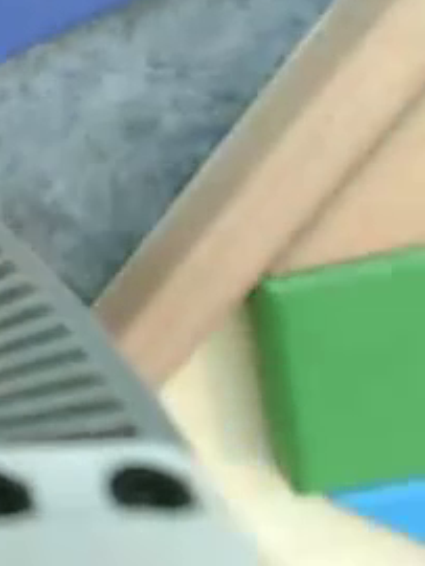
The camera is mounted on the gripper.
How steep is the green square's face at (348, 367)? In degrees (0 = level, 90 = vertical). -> 4°
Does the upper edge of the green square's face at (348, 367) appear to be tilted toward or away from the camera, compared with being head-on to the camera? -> toward
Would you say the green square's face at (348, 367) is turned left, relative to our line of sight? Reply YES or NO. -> NO
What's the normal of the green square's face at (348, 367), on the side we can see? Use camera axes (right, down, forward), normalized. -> x=0.27, y=0.54, z=-0.80
